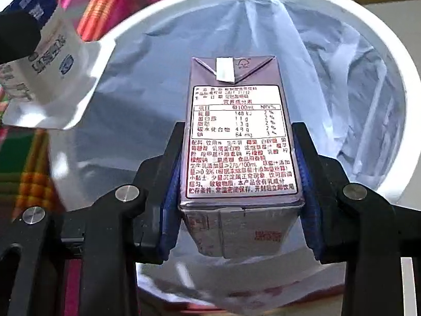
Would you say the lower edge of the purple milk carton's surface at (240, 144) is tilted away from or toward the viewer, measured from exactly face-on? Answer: toward
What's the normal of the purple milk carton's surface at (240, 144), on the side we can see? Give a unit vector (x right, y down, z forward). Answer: [-0.09, -0.52, -0.85]
